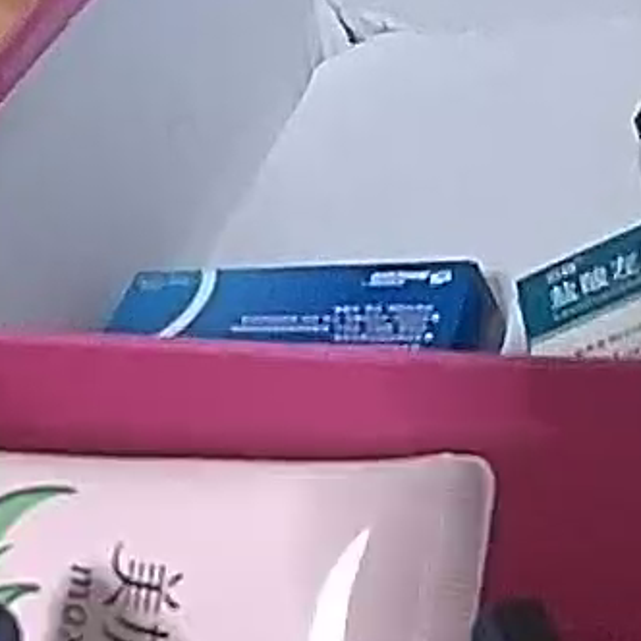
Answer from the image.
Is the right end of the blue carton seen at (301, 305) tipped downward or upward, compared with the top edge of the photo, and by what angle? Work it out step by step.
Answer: Ends: right (497, 303); left (105, 307)
Result: Upward by 1 degree.
